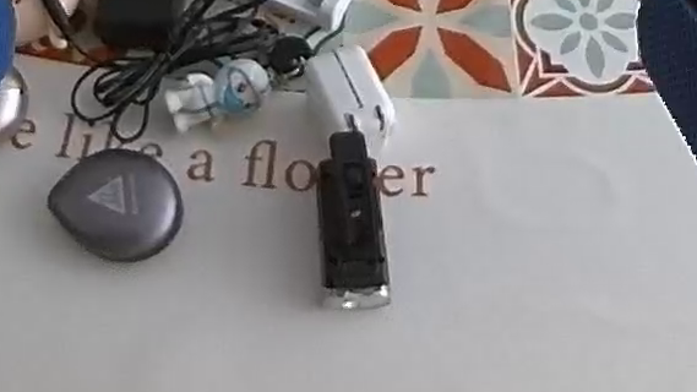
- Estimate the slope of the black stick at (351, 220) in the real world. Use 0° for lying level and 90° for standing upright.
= 18 deg
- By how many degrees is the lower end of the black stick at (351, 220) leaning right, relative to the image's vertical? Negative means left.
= 6
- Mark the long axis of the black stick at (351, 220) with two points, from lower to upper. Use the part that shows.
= (360, 309) and (342, 129)
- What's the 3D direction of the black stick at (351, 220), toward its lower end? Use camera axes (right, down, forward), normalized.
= x=0.09, y=1.00, z=-0.02
